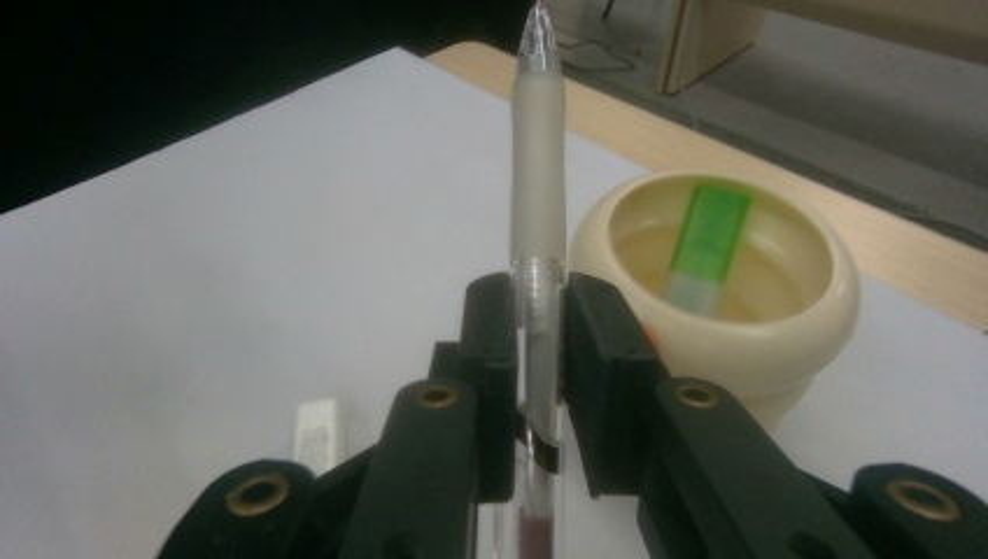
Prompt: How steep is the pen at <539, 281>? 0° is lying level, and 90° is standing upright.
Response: 35°

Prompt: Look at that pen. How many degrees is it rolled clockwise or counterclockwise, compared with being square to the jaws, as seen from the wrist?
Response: 0°

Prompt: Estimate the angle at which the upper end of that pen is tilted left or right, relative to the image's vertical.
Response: 0°

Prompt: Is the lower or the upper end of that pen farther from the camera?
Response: the upper end

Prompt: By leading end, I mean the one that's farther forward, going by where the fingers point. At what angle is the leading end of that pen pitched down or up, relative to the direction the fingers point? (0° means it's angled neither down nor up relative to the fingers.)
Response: 66° up

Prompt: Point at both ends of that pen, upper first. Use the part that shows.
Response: <539, 3> and <540, 558>

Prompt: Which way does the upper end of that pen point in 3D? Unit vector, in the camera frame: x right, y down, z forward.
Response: (0.01, -0.99, 0.12)

